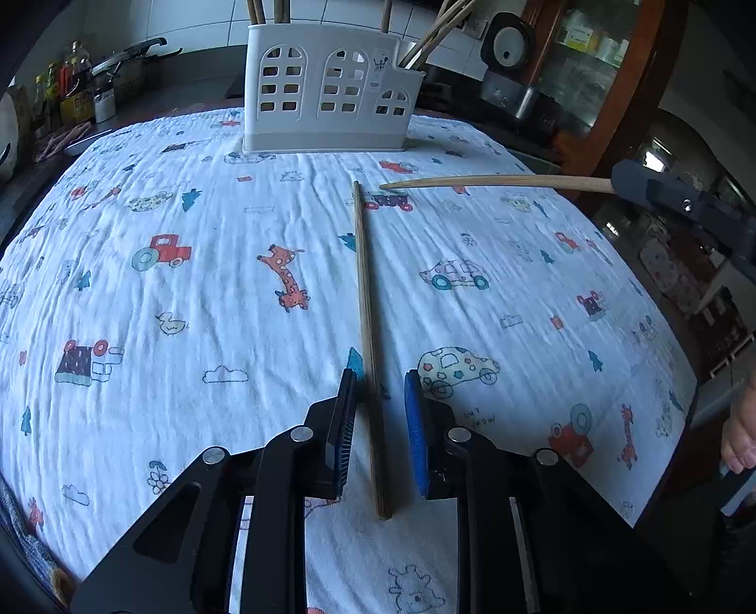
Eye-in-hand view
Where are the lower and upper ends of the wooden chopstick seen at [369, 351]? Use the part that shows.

[384, 519] and [357, 181]

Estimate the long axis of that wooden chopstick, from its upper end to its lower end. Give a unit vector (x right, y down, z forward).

(0.09, 0.80, -0.59)

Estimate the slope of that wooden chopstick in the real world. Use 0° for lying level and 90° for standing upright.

2°

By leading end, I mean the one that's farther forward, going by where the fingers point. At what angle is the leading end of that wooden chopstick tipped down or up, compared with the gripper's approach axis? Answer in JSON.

{"direction": "up", "degrees": 38}

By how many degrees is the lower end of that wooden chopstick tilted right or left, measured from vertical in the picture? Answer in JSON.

{"direction": "right", "degrees": 5}

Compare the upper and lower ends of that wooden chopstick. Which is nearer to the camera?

lower

